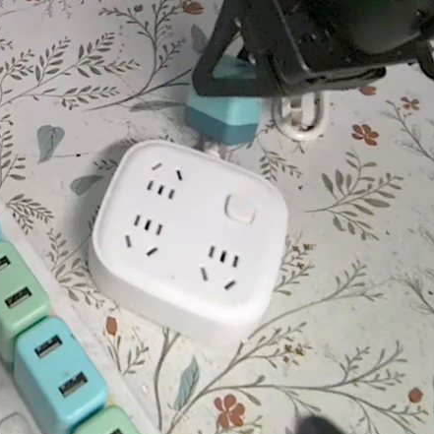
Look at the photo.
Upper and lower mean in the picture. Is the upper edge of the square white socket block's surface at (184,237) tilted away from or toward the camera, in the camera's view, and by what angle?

Away by 28°

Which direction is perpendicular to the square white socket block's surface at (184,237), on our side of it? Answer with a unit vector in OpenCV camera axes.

(0.21, -0.49, -0.84)

